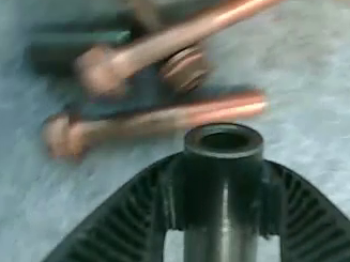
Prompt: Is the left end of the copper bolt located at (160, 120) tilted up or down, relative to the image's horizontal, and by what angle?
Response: Down by 11°

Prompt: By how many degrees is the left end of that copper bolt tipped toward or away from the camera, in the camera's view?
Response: Away from the camera by 5°

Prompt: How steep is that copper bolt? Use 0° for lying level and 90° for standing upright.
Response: 6°

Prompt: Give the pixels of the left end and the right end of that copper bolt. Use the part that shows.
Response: (43, 142) and (266, 100)

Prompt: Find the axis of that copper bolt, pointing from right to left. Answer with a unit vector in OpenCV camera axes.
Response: x=-0.98, y=0.18, z=0.06

